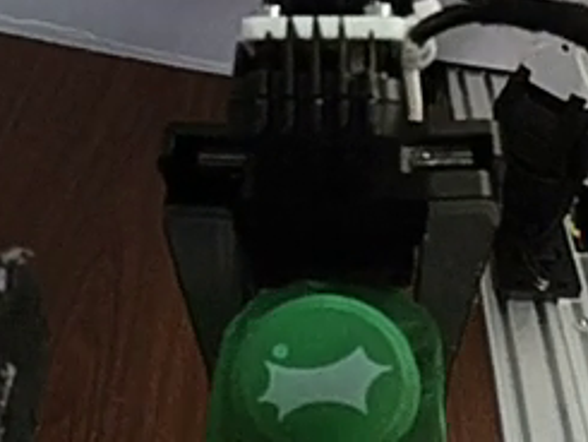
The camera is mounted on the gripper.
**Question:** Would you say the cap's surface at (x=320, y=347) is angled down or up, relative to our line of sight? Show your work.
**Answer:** Normal (right, down, forward): (-0.17, 0.08, -0.98)
Result: down

